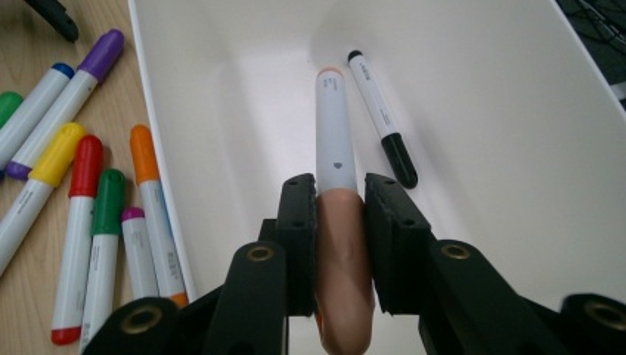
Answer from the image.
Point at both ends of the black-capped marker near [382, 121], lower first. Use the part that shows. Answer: [412, 188] and [352, 51]
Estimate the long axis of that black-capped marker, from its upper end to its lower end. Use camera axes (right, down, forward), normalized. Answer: (0.29, 0.89, -0.34)
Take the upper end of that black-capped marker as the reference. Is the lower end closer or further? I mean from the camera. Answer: Closer.
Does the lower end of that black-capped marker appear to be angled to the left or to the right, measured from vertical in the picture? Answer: Right.
